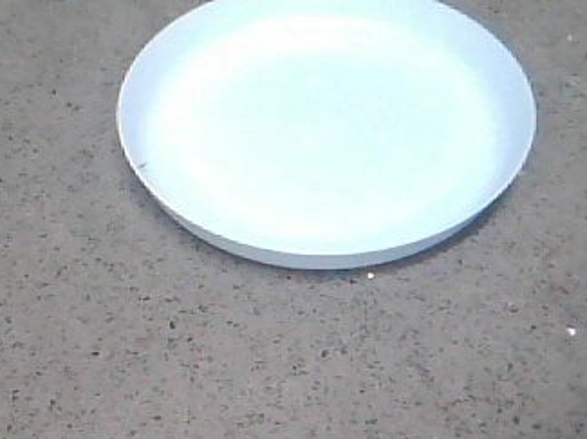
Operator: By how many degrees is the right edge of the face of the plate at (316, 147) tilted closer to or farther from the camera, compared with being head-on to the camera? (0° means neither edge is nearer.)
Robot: Farther from the camera by 4°
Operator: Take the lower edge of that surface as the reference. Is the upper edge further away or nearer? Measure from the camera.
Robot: Further away
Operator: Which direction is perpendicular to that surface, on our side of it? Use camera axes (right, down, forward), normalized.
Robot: (0.03, -0.71, -0.71)
